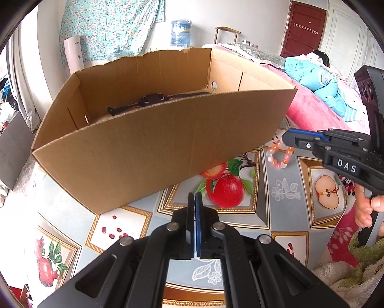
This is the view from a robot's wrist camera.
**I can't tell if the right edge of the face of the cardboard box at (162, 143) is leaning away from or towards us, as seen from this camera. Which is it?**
Away

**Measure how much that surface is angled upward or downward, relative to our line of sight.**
Down by 46 degrees

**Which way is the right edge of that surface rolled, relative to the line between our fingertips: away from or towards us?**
Away

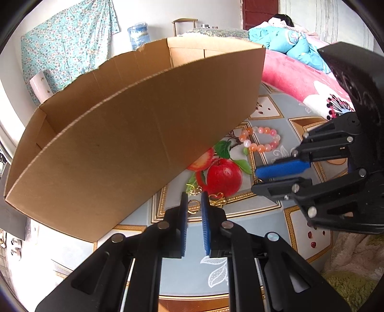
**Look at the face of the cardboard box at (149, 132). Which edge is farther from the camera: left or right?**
Right

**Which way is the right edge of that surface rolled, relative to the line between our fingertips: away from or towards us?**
Away

